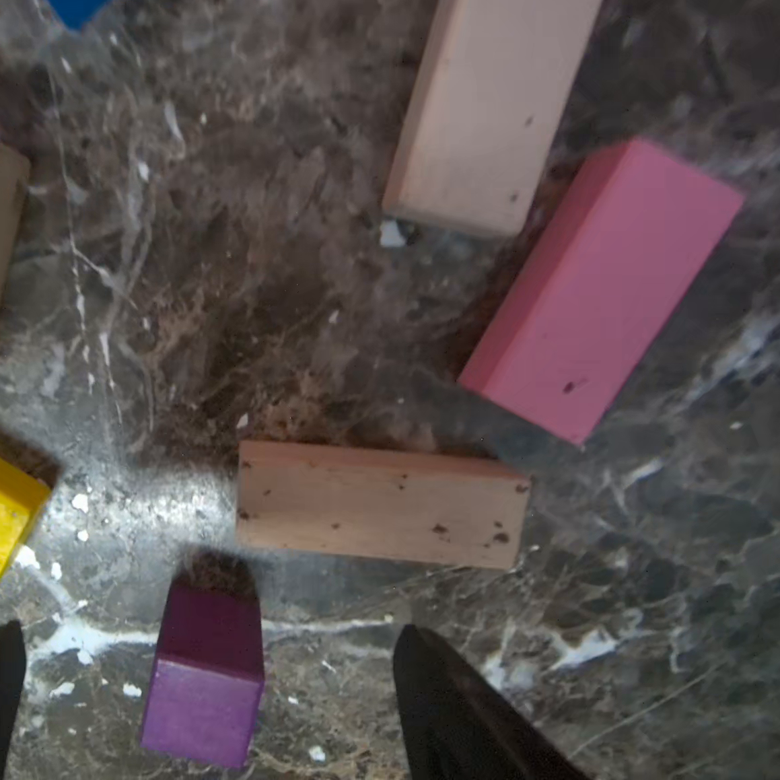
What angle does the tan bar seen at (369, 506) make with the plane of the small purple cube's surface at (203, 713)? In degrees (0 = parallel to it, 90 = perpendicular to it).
0°.

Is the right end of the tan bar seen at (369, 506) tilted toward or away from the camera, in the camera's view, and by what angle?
Away from the camera by 20°.

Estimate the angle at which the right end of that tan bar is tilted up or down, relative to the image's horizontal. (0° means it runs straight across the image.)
Down by 6°.

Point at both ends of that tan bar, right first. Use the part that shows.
(533, 523) and (235, 491)

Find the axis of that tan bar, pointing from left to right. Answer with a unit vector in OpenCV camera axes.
(0.94, 0.09, 0.34)

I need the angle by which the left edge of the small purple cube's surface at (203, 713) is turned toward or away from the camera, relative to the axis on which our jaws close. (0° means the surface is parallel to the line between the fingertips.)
Away from the camera by 3°.

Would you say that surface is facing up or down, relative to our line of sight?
Down.

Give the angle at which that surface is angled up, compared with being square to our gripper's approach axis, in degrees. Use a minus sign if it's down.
16

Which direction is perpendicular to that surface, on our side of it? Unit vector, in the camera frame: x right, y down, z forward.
(0.31, 0.19, -0.93)

